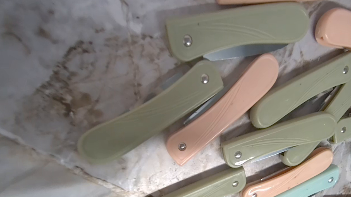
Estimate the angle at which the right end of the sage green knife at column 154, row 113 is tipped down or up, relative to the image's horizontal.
Up by 33°.

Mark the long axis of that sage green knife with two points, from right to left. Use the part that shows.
column 218, row 71 and column 84, row 159

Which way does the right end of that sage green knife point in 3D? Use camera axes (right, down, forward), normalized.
(0.84, -0.52, 0.11)

